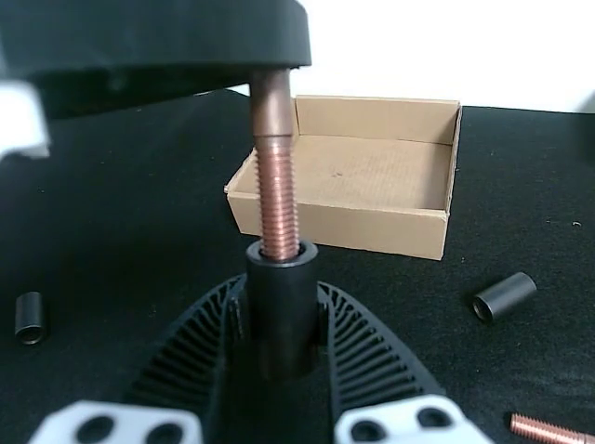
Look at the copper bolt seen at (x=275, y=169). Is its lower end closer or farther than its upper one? Farther.
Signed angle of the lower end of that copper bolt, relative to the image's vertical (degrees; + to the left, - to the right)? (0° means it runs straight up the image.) -4
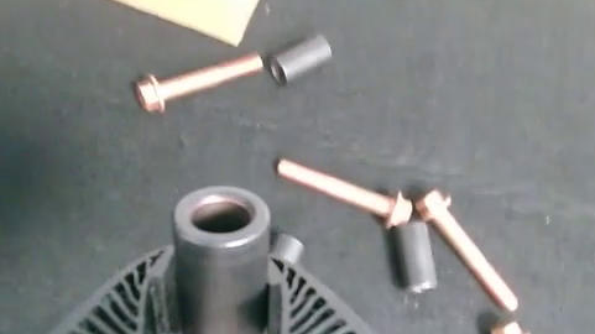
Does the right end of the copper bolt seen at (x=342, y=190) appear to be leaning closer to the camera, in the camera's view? No.
